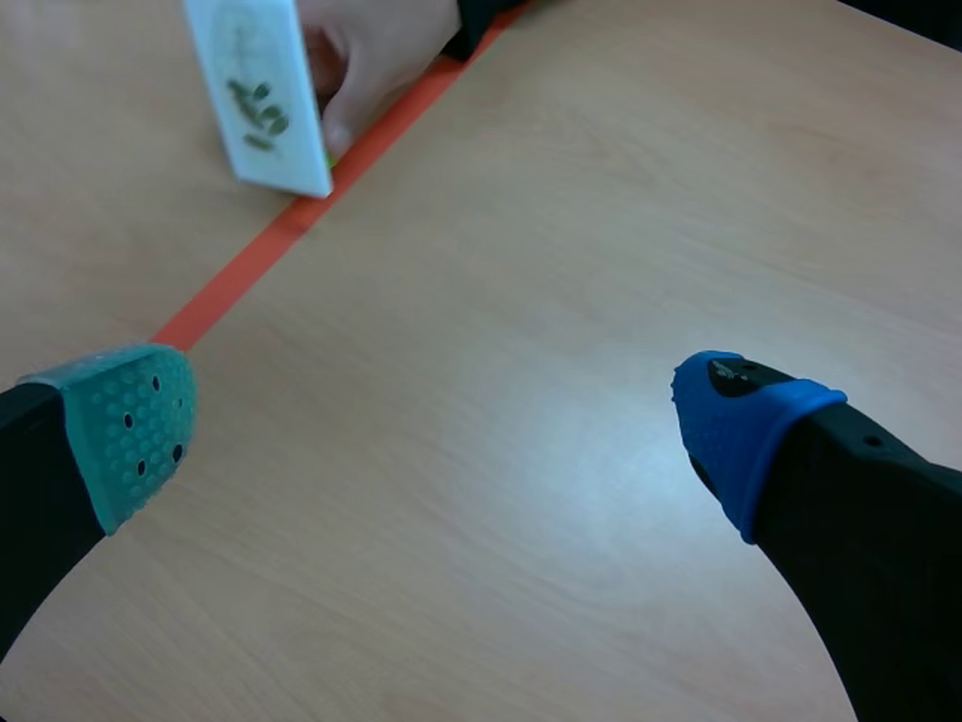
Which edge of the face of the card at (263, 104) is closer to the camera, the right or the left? The right edge.
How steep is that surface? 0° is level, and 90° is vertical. 74 degrees.
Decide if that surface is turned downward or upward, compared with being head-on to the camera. Down.
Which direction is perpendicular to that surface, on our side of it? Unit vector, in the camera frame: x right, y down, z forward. (-0.31, 0.68, -0.66)
